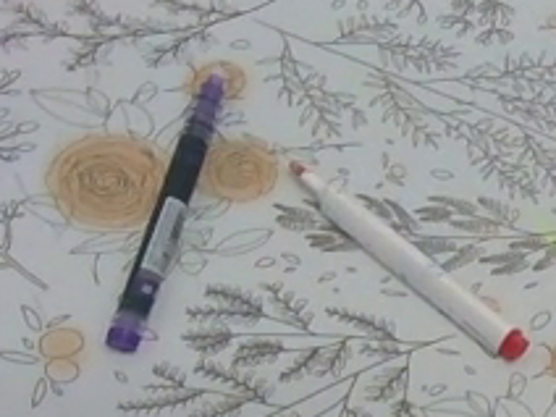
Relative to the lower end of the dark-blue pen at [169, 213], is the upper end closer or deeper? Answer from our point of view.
Deeper
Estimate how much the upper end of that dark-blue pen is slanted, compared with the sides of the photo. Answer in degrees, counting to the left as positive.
-20
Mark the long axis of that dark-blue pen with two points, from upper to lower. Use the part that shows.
[219, 75] and [120, 351]
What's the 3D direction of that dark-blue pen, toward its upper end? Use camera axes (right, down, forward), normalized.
x=0.27, y=-0.83, z=0.48
